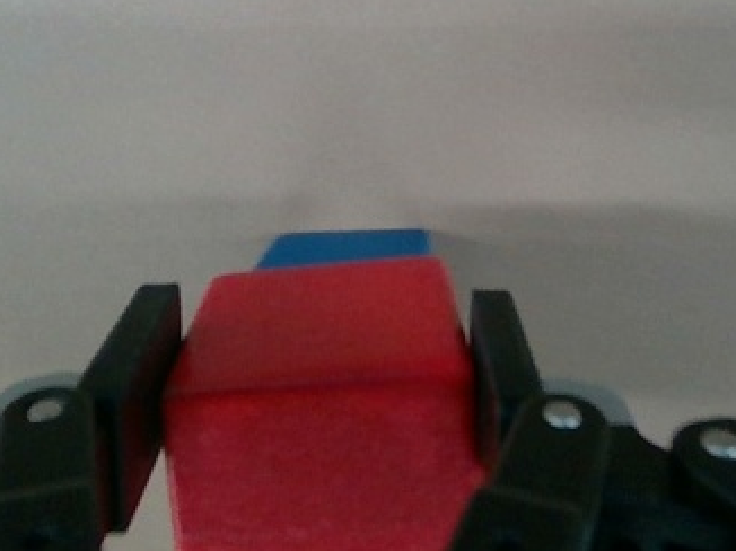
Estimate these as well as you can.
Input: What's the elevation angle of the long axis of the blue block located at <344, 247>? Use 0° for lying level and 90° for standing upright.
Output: 5 degrees
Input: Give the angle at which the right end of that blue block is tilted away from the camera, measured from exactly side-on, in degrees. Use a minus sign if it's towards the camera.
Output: -5
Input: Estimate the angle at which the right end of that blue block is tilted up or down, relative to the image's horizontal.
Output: Up by 3 degrees
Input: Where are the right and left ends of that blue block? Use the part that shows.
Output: <430, 242> and <258, 252>
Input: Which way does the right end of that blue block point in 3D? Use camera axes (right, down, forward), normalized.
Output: (1.00, -0.05, -0.07)
